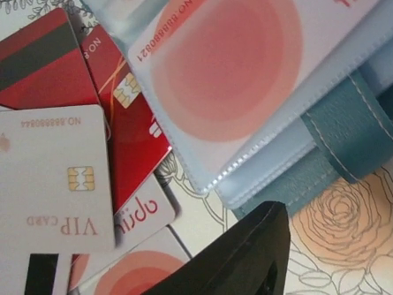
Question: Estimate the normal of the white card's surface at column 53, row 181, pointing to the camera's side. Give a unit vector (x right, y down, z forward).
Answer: (-0.58, 0.16, -0.80)

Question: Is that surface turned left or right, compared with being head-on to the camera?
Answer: Left

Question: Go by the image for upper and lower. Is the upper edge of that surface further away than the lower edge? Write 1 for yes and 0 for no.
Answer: 0

